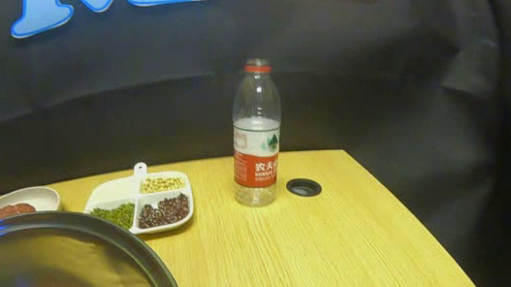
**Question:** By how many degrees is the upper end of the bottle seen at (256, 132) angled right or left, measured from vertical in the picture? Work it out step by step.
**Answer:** Ends: upper (257, 59); lower (253, 206)
Result: right by 1 degree

